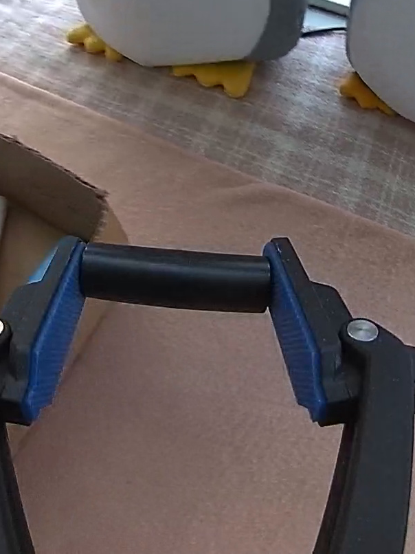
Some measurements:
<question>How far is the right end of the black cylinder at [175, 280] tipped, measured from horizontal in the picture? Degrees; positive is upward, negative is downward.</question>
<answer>-5</answer>
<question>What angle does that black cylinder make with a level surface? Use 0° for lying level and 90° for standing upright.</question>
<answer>4 degrees</answer>
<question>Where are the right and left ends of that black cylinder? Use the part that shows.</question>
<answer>[271, 286] and [80, 269]</answer>
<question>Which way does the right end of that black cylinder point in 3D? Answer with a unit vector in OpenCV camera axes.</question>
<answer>x=1.00, y=0.08, z=0.04</answer>
